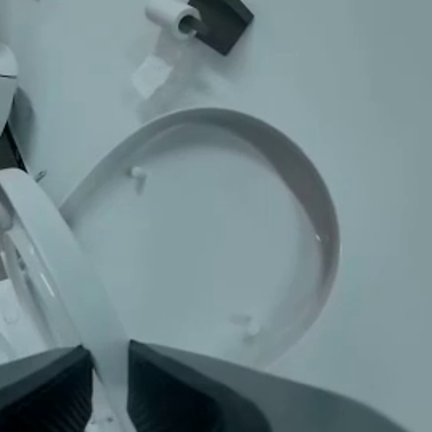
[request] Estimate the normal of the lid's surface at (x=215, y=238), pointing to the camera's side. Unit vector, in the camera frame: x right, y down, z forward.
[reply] (-0.29, 0.05, -0.96)
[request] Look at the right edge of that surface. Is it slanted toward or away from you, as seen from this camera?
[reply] toward
